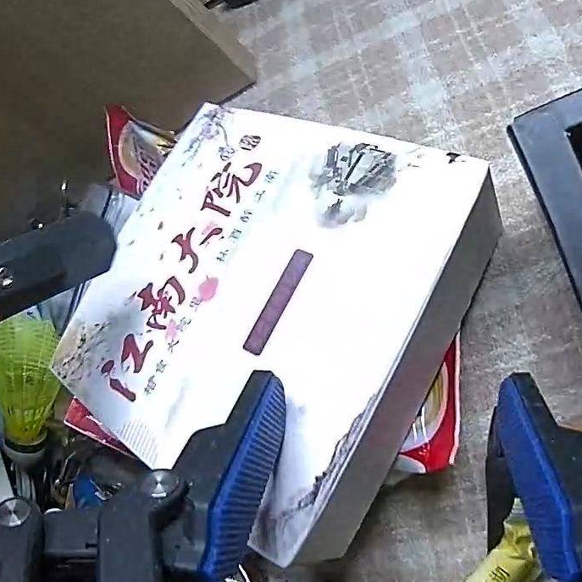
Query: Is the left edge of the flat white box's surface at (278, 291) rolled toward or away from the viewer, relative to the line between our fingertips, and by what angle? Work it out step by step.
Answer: Normal (right, down, forward): [-0.46, -0.26, -0.85]
Line between the fingertips: [0.98, 0.01, -0.19]
Result: away by 17 deg
